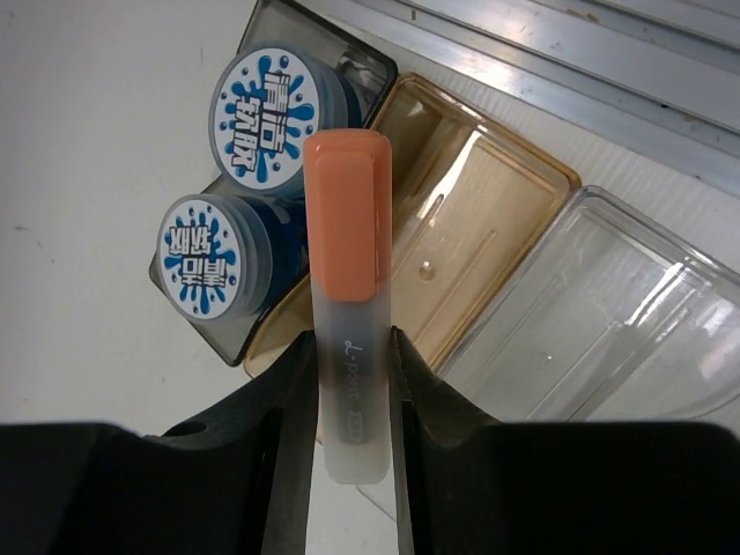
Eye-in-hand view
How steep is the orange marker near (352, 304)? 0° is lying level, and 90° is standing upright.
13°
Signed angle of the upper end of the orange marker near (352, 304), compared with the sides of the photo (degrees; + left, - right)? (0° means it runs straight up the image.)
1
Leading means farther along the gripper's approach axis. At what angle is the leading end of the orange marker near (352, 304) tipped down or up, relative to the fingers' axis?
up by 63°
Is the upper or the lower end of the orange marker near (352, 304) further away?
the lower end
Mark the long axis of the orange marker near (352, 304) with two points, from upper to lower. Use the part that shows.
(348, 130) and (355, 483)
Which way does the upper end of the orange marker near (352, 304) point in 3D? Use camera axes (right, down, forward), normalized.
x=0.00, y=-0.92, z=-0.38
